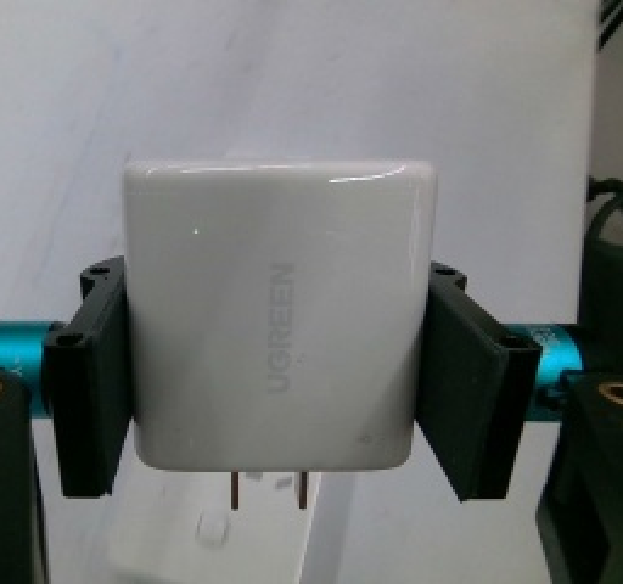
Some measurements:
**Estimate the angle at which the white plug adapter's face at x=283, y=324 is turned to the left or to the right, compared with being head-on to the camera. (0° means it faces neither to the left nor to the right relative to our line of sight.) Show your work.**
Normal (right, down, forward): (0.15, 0.28, -0.95)
Result: right by 6 deg

